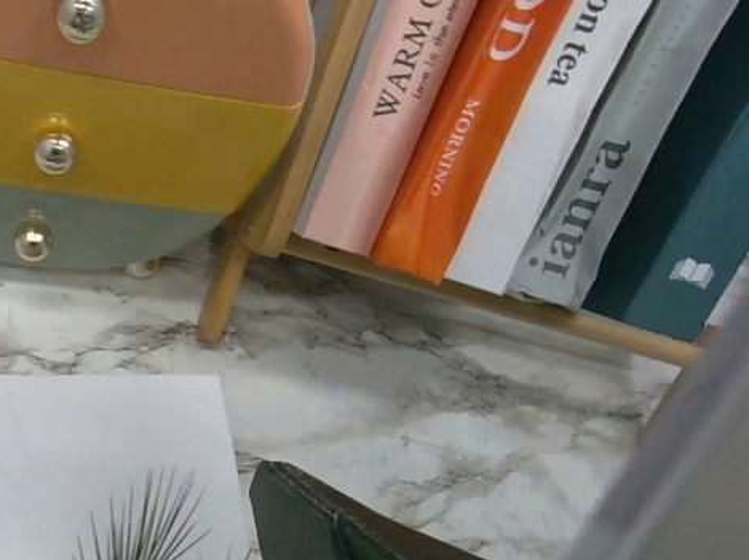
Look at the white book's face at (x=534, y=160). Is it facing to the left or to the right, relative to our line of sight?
Right
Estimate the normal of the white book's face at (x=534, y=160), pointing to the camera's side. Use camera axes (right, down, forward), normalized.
[0.40, 0.20, -0.89]
